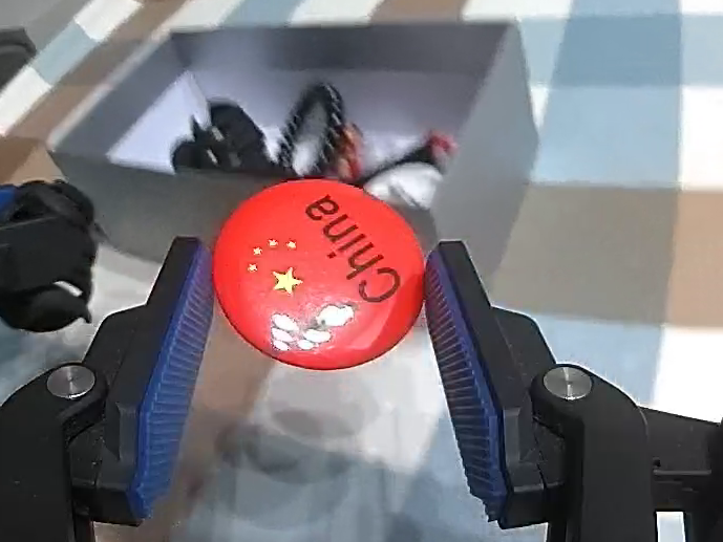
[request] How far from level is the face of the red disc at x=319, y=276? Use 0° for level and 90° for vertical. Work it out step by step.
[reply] Normal (right, down, forward): (0.13, -0.39, -0.91)
Up: (-0.28, -0.62, -0.74)
Result: 29 degrees
